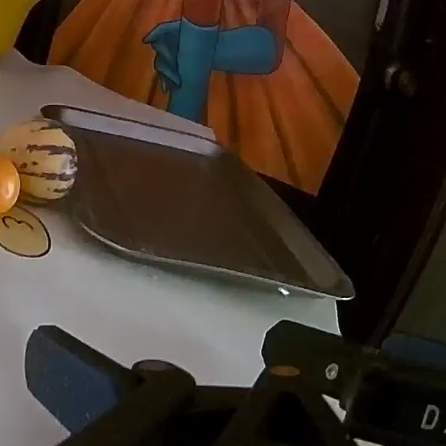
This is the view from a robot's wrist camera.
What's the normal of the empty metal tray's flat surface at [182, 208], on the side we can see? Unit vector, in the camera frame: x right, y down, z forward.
(0.37, -0.88, -0.31)
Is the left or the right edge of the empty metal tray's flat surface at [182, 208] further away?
The right edge.
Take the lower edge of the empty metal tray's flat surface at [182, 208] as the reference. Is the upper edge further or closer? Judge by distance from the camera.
Further.
